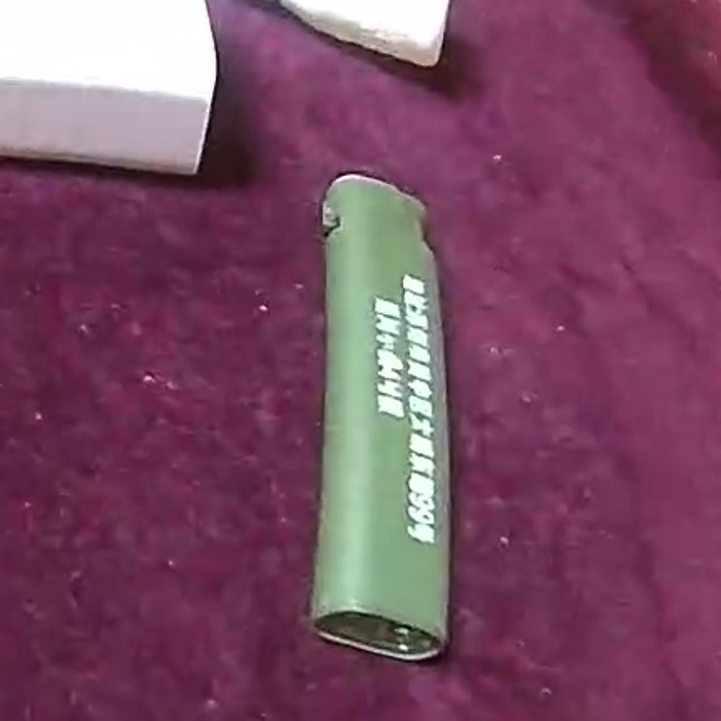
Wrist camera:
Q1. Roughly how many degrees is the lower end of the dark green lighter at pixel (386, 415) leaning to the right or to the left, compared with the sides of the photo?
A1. To the right by 2 degrees.

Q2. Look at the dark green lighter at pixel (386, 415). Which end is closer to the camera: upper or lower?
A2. The lower end.

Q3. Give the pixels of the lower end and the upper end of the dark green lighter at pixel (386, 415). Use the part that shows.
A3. (379, 658) and (367, 173)

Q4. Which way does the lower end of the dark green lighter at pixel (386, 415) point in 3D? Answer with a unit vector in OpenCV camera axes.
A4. x=0.01, y=0.80, z=-0.60

